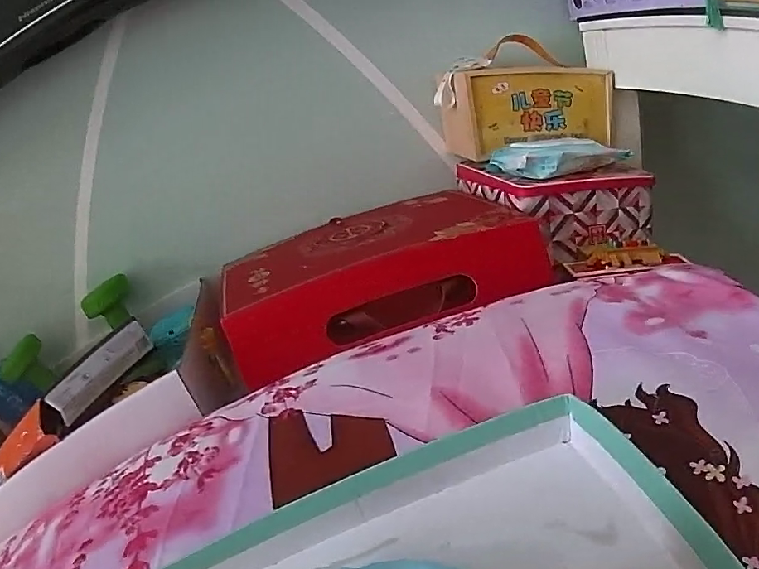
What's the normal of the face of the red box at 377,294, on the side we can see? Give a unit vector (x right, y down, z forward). [0.17, -0.05, -0.98]
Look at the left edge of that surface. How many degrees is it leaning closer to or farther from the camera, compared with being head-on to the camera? 10° closer to the camera
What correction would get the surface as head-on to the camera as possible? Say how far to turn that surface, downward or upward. Turn it 2° downward
